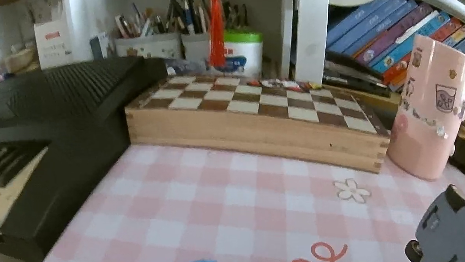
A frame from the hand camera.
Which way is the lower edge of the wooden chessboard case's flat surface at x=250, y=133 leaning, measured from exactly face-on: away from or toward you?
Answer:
Away
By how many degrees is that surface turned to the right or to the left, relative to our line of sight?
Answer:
6 degrees left
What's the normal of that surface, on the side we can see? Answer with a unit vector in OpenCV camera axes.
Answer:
x=-0.15, y=0.32, z=-0.94
